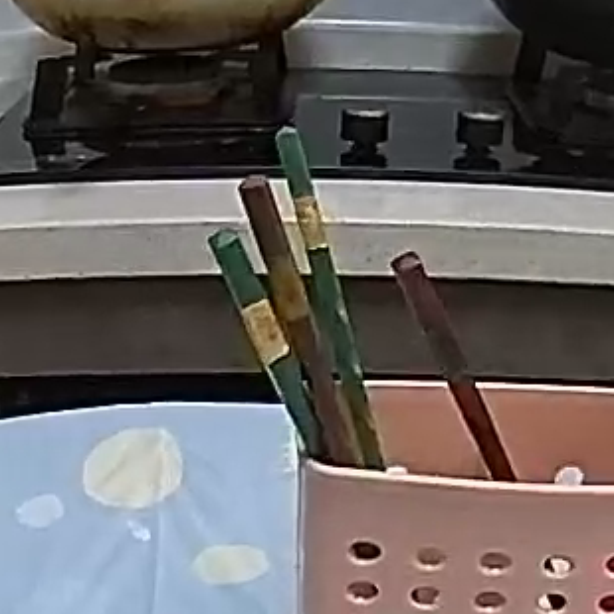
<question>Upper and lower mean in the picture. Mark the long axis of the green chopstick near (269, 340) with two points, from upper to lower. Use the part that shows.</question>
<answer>(220, 229) and (318, 452)</answer>
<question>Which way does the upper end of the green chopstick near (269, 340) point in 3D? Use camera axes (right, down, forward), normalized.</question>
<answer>[-0.31, -0.78, -0.54]</answer>
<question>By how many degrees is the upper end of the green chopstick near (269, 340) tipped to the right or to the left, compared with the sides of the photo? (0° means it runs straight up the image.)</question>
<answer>24 degrees to the left</answer>
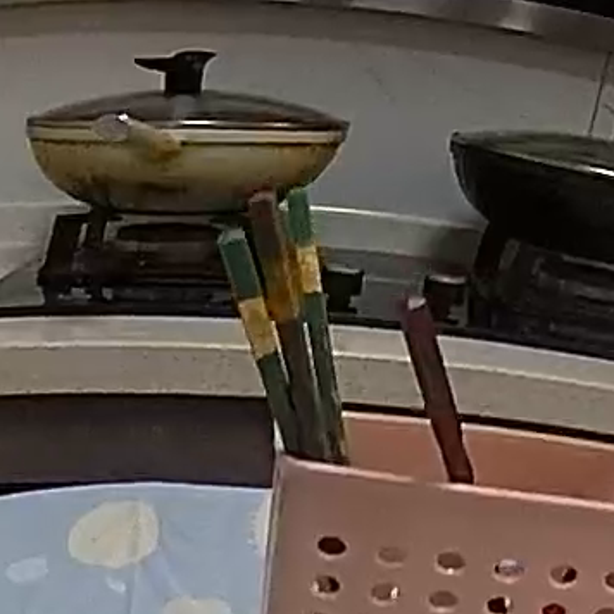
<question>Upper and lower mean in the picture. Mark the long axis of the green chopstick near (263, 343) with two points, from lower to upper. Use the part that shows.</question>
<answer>(298, 460) and (229, 226)</answer>
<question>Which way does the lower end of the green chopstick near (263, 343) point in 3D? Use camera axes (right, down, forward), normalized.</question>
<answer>[0.23, 0.88, 0.40]</answer>
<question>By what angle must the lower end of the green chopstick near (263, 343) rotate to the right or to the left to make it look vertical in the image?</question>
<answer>Turn it 16 degrees to the left</answer>
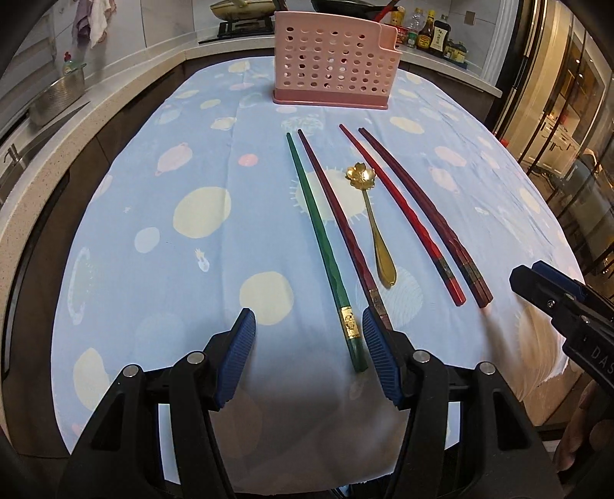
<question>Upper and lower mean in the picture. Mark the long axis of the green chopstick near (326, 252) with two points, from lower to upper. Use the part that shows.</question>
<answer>(362, 371) and (287, 133)</answer>
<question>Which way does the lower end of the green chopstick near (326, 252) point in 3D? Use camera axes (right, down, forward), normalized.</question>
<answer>[0.22, 0.82, -0.52]</answer>
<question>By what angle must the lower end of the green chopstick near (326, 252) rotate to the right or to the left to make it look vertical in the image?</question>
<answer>Turn it 18 degrees to the left</answer>
